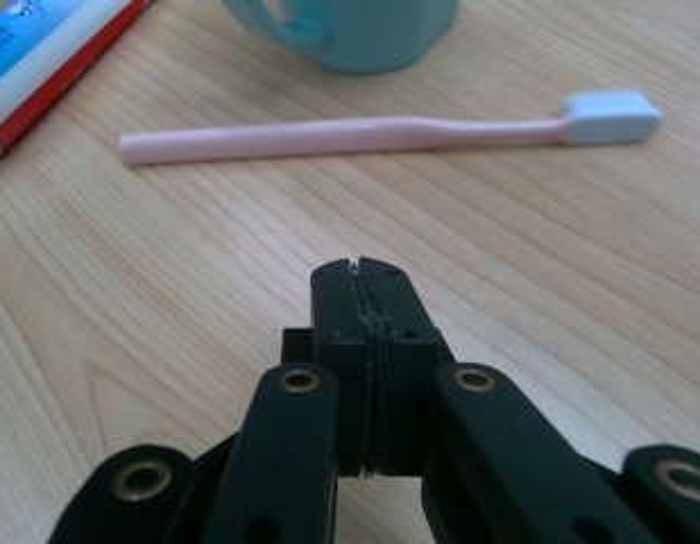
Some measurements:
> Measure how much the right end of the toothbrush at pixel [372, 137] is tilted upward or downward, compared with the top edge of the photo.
2 deg upward
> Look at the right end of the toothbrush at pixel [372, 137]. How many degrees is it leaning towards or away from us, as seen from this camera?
3 deg towards us
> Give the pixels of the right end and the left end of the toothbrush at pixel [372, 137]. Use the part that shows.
[661, 126] and [119, 148]
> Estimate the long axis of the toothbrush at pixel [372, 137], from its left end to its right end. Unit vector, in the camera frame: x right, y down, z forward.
[1.00, 0.00, -0.09]
